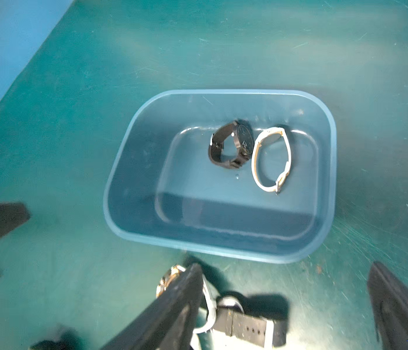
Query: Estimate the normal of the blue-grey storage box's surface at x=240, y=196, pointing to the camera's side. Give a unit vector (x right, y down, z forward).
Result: x=-0.46, y=-0.28, z=-0.85
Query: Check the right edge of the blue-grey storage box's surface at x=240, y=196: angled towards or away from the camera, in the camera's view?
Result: Towards.
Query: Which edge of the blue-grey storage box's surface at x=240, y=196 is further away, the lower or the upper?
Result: Upper.
